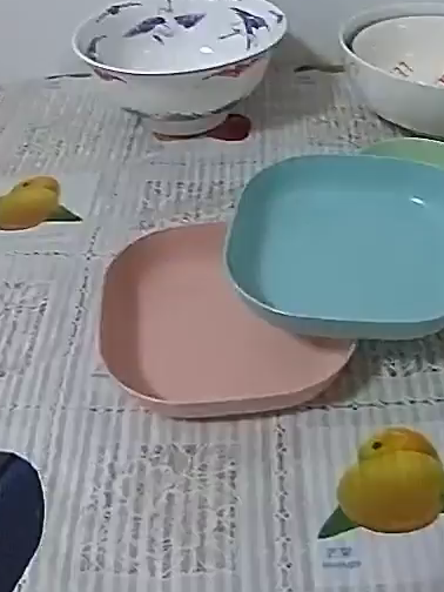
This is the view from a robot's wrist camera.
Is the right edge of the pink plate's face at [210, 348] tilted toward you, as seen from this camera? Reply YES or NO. YES
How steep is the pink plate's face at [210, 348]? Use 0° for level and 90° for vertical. 7 degrees
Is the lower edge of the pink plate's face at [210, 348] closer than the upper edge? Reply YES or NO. YES
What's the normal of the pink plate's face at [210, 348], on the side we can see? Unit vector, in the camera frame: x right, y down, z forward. (-0.16, -0.66, -0.73)
